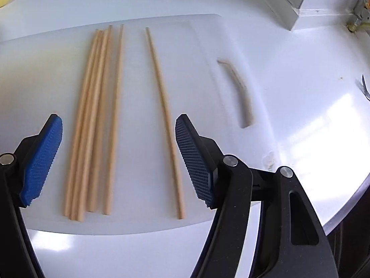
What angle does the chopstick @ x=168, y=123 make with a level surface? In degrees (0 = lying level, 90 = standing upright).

0 degrees.

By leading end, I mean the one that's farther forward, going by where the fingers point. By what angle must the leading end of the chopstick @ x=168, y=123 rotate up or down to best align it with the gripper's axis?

Turn it down by 41 degrees.

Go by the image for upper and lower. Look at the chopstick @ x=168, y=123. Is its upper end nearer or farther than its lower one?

Farther.

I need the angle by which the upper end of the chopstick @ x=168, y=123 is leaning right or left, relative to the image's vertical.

Left by 10 degrees.

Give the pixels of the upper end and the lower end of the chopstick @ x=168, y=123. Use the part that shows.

x=147, y=27 and x=182, y=218

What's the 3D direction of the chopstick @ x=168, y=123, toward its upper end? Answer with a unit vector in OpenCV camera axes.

[-0.20, -0.95, 0.22]

